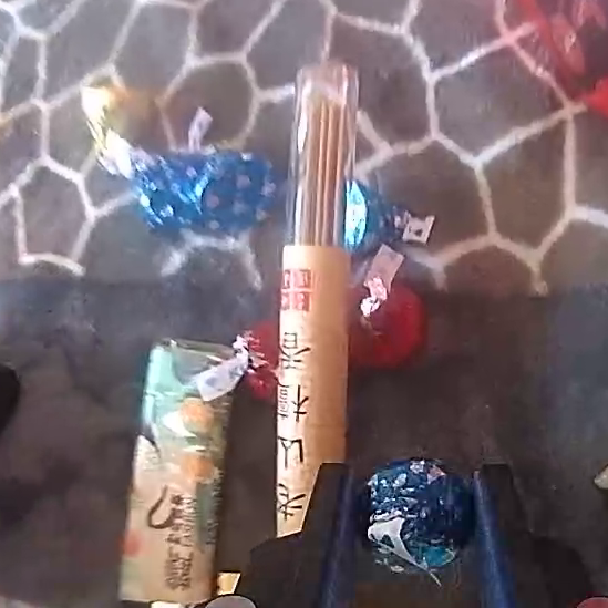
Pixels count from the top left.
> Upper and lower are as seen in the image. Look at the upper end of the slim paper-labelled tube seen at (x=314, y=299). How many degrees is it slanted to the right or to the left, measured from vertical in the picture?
3° right
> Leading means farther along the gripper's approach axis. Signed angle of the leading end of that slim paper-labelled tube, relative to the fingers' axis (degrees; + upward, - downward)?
62
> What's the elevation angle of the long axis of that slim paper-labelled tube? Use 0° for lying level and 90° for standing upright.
0°
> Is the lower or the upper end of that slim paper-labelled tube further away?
upper
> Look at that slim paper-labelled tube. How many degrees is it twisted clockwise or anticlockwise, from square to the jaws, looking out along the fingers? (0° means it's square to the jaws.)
1° clockwise
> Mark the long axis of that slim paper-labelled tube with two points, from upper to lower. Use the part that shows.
(x=330, y=62) and (x=306, y=536)
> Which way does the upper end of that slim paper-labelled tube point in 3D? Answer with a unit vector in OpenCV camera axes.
[0.05, -0.97, 0.23]
